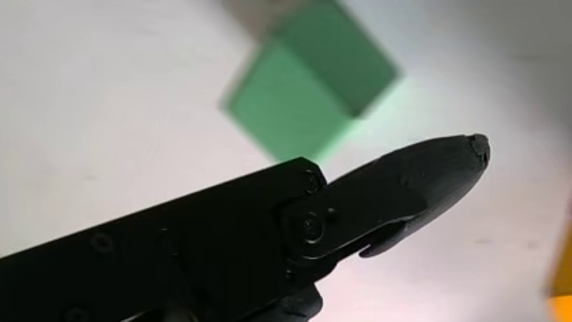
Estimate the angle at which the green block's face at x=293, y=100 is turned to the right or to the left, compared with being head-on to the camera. 31° to the left
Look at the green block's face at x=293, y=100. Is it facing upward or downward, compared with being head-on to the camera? downward
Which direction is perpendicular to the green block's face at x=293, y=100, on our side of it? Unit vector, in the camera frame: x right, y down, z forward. [-0.48, 0.48, -0.73]
